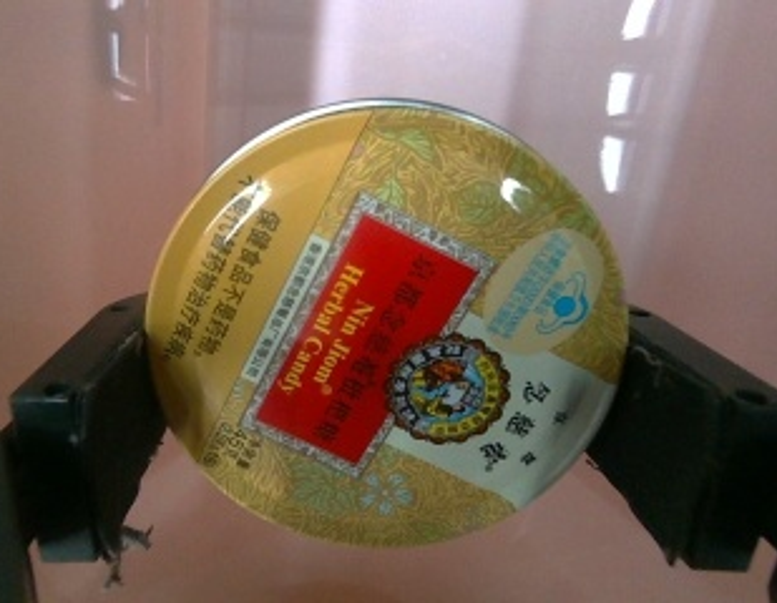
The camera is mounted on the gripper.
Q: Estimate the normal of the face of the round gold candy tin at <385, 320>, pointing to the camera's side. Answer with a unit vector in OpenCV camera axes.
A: (0.08, 0.29, -0.95)
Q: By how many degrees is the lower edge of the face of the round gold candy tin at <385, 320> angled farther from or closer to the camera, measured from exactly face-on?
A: 19 degrees farther
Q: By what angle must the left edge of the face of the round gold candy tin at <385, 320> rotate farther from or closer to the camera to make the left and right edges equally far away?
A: turn it 4 degrees farther from the camera
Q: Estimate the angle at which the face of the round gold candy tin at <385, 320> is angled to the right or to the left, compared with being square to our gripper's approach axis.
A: 3 degrees left
